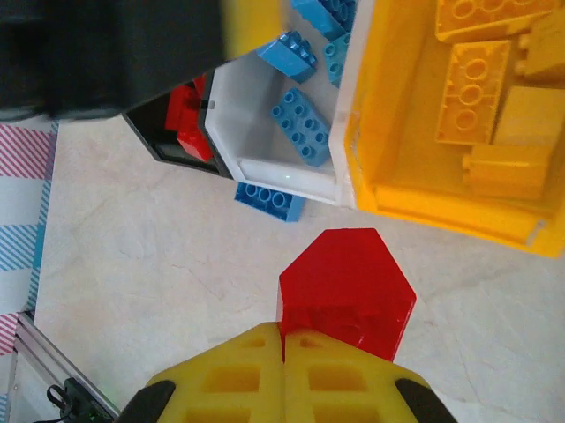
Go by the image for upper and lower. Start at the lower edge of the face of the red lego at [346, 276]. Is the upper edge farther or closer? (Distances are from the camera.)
farther
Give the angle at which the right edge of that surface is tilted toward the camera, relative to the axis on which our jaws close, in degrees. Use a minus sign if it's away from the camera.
-4
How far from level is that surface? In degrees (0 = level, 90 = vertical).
67 degrees
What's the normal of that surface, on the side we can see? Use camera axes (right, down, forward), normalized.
[0.06, -0.87, -0.49]
